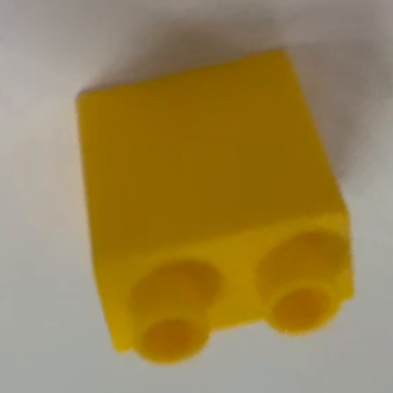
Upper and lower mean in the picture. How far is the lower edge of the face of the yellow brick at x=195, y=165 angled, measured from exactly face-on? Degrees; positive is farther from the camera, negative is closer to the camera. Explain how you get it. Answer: Normal (right, down, forward): [-0.07, -0.62, -0.78]
Result: -40
